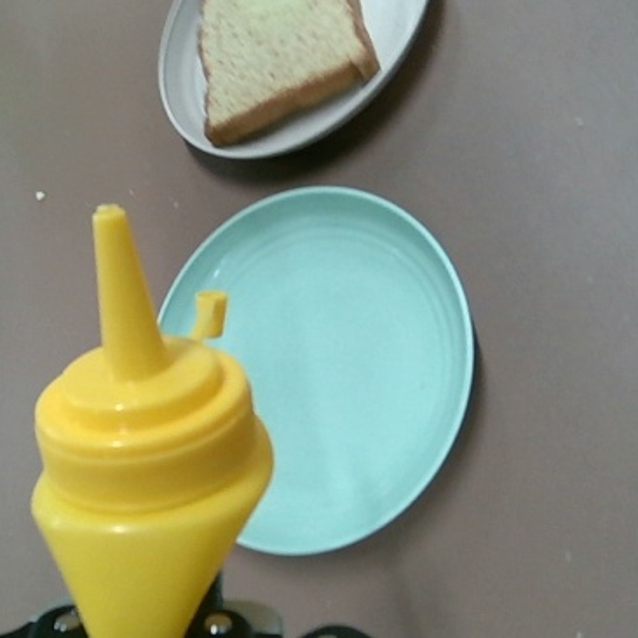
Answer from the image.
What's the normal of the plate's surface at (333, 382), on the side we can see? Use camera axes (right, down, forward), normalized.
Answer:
[-0.45, -0.24, -0.86]
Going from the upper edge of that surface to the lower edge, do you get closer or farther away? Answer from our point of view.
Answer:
closer
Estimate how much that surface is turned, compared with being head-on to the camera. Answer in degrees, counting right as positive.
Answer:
-26
